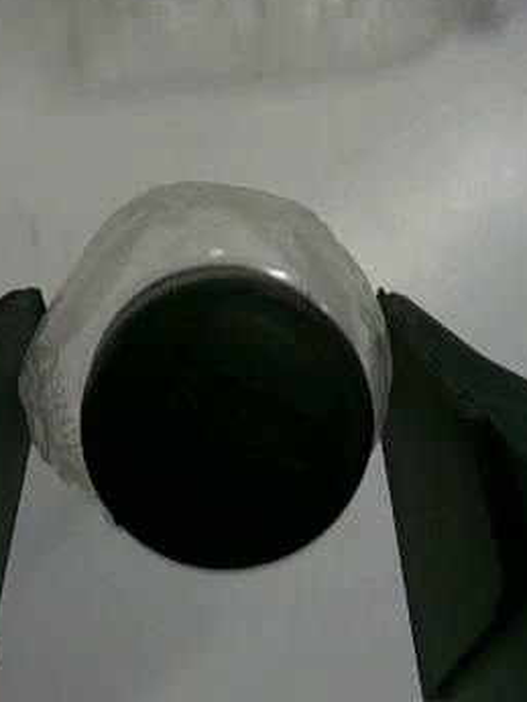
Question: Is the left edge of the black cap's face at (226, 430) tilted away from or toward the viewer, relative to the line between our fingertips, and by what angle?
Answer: toward by 1 degree

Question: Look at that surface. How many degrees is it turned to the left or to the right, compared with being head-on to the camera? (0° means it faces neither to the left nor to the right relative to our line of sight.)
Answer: 0 degrees

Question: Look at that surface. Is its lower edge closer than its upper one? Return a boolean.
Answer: false

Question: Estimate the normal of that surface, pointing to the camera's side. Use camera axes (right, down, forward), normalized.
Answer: [0.05, 0.15, -0.99]

